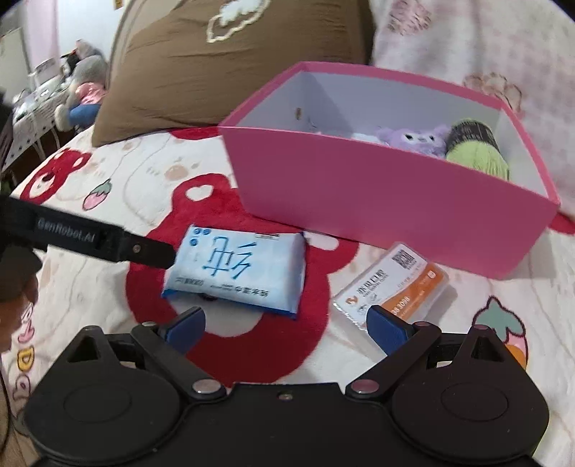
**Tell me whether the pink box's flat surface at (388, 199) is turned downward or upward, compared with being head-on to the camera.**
downward

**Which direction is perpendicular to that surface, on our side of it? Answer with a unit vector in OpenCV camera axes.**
x=-0.38, y=0.75, z=-0.54

